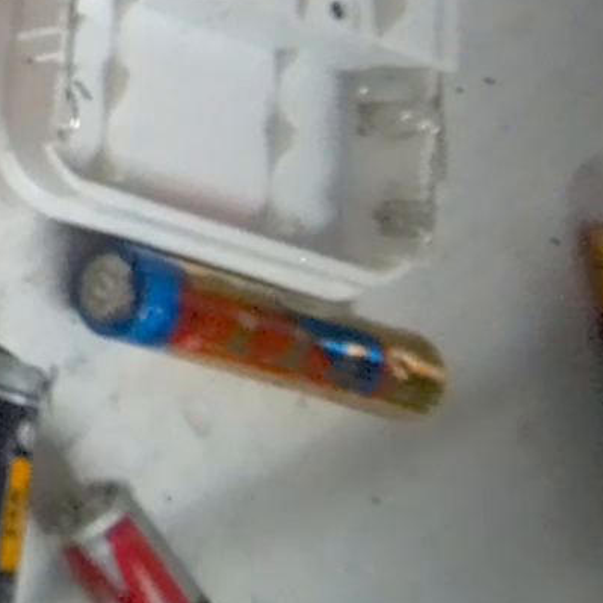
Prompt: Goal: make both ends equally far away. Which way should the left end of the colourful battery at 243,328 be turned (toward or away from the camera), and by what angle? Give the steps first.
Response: Ends: left 77,272; right 444,395
Axis, right to left (right, down, forward): (-0.63, -0.20, -0.75)
Result: turn it away from the camera by 48°

